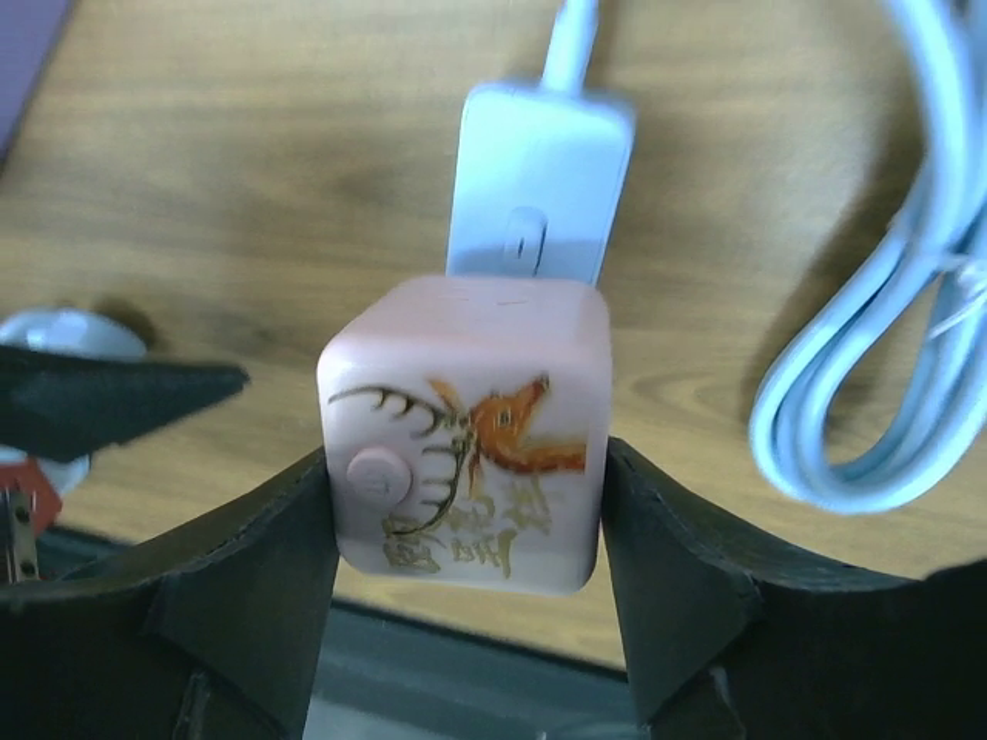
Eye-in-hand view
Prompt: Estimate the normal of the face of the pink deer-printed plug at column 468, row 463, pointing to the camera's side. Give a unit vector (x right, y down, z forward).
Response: x=-0.08, y=0.42, z=-0.90

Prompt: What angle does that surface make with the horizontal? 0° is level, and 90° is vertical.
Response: 15°

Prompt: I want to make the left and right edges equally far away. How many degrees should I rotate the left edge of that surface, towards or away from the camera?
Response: turn it towards the camera by 8°

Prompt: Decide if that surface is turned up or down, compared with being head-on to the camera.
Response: down

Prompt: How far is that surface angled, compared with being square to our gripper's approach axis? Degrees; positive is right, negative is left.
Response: -4

